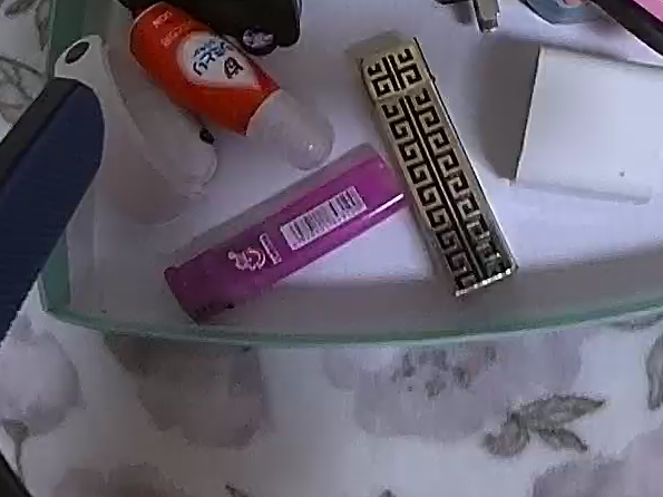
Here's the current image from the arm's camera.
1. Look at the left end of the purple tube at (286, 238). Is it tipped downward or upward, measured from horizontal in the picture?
Down
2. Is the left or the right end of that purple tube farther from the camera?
Left
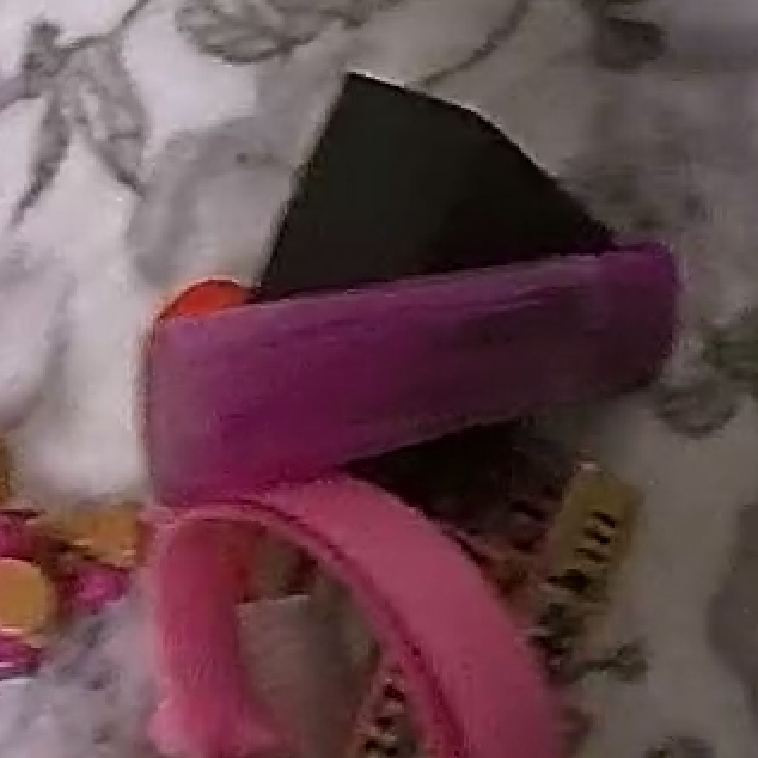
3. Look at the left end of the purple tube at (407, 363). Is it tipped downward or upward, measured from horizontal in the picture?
Down
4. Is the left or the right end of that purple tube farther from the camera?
Right
